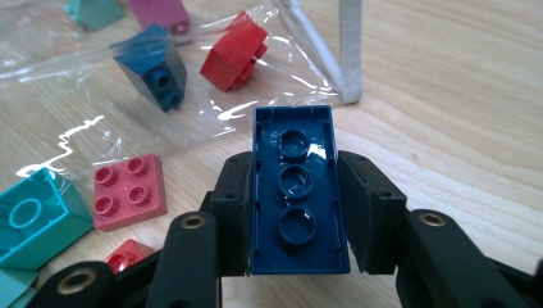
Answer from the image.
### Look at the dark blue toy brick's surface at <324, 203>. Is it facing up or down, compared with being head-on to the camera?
Up

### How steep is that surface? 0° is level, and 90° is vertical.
2 deg

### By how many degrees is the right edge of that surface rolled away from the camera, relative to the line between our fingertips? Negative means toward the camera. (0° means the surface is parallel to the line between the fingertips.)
-3

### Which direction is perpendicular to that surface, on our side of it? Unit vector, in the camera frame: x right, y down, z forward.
x=-0.04, y=-0.48, z=-0.87

